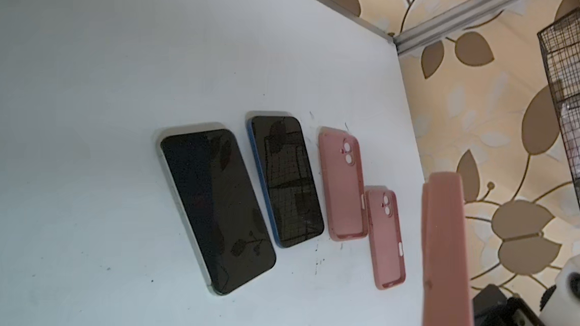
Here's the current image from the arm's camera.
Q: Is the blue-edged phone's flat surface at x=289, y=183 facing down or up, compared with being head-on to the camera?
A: up
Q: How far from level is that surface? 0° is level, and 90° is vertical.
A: 2 degrees
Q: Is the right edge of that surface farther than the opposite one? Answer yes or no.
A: yes
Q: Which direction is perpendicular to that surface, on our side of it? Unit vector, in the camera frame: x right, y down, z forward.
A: [0.64, -0.23, -0.74]
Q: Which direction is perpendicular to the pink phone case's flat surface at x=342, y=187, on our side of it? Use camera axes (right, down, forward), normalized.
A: [0.63, -0.24, -0.74]
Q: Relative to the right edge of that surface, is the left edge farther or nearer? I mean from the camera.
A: nearer
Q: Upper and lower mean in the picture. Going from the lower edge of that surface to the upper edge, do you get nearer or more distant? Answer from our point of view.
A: more distant
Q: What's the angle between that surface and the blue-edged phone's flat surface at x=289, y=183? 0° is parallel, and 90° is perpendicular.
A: 1 degree
